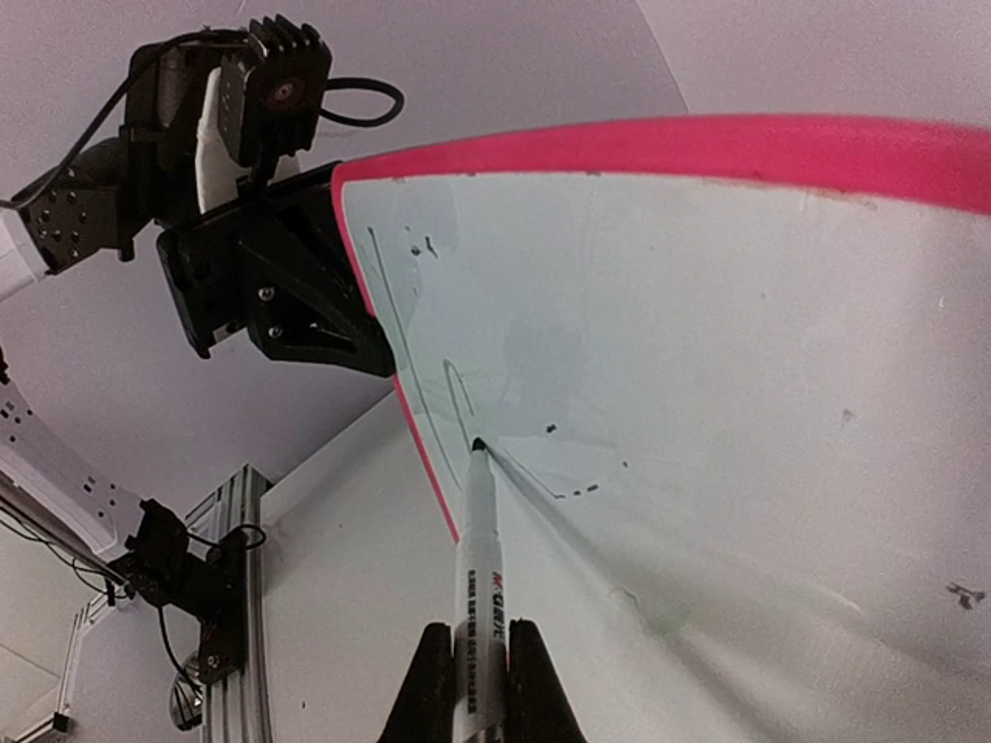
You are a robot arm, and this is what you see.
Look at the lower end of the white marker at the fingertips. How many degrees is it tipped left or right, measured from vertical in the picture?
0 degrees
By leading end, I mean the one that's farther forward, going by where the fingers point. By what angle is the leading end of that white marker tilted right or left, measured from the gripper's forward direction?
0 degrees
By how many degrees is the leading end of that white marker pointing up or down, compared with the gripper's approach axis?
2 degrees up
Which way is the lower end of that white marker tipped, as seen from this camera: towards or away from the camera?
towards
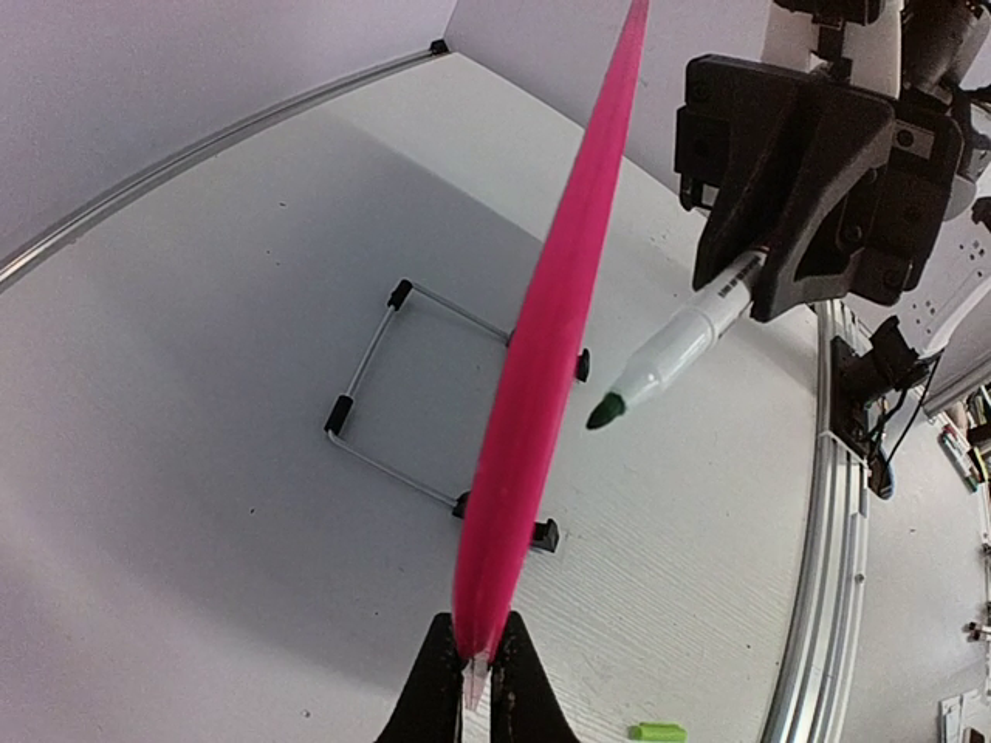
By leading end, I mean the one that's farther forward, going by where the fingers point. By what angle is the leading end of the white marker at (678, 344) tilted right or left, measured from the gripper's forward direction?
47 degrees right
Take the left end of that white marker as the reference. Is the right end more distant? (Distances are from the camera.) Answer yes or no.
yes
